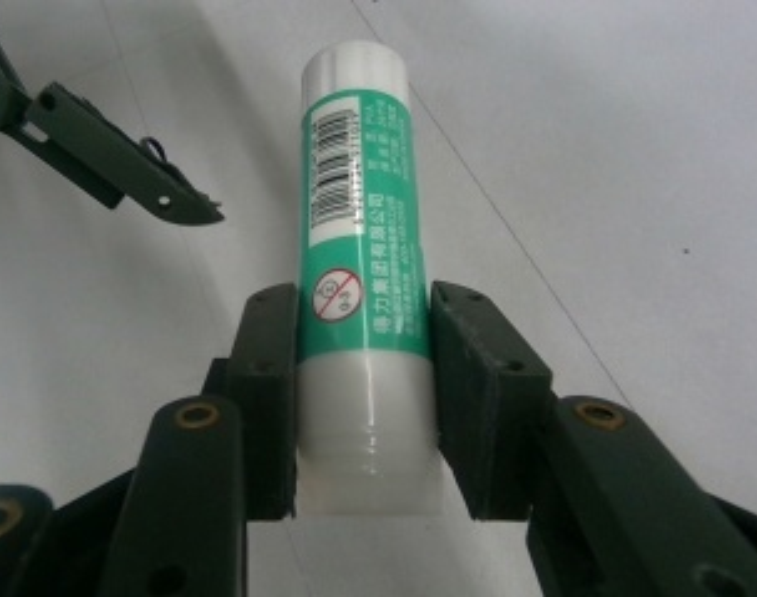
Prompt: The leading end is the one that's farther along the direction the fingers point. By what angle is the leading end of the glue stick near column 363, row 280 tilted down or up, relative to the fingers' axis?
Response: up by 51 degrees

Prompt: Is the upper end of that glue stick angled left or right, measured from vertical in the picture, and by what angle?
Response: left by 2 degrees

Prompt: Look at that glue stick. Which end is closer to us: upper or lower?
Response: lower

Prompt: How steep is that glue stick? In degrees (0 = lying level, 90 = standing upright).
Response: 0 degrees

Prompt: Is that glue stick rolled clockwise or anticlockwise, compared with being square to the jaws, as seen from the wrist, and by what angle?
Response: 0 degrees

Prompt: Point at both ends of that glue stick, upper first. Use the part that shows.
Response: column 355, row 40 and column 369, row 514

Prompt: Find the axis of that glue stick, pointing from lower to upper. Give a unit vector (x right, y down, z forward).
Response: (-0.04, -0.93, 0.38)

